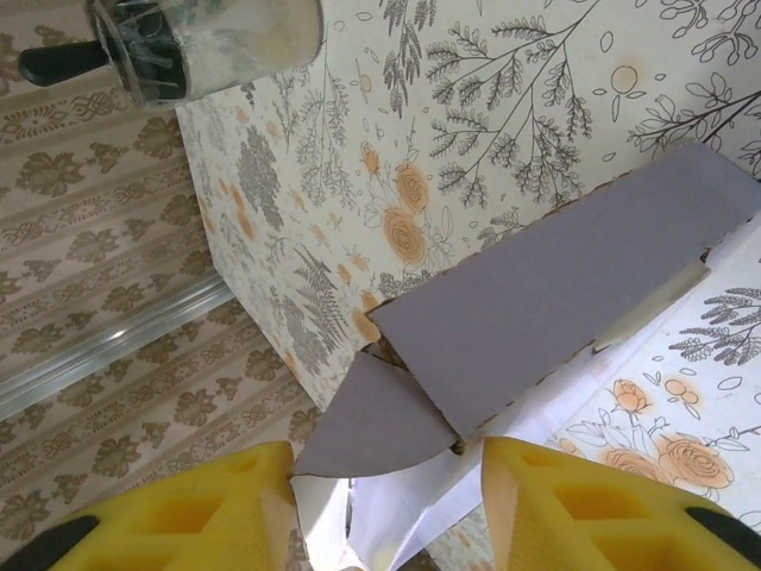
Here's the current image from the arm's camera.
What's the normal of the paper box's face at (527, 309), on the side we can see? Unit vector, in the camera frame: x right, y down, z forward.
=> [0.12, -0.55, -0.83]
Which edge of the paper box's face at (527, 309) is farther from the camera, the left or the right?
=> Right
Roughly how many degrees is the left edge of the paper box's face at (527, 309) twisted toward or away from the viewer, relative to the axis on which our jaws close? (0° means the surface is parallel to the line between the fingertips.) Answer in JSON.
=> {"direction": "toward", "degrees": 8}
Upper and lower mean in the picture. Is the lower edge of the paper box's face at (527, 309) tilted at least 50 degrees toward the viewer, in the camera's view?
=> Nope
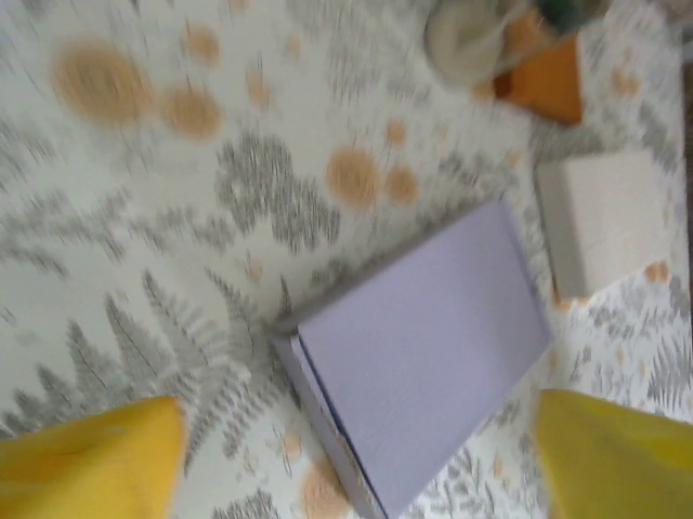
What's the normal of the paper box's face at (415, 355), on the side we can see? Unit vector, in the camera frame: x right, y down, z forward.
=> [0.56, -0.07, -0.82]
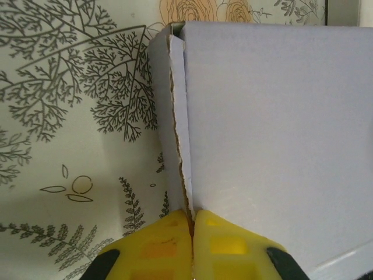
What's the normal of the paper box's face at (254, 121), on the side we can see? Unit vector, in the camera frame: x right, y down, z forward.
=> [0.48, 0.18, -0.86]
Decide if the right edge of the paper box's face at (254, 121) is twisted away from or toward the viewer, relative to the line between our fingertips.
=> Away
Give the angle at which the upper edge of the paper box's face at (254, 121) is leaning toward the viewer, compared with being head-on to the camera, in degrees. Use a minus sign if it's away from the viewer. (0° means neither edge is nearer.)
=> 10
